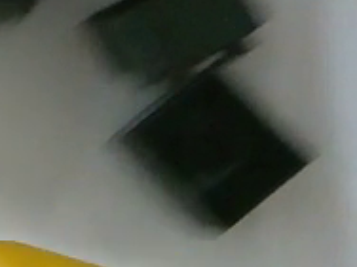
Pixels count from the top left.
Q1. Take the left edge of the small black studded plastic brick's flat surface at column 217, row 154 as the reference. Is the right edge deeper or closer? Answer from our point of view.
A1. deeper

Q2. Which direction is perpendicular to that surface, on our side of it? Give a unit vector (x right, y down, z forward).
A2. x=0.30, y=-0.07, z=-0.95

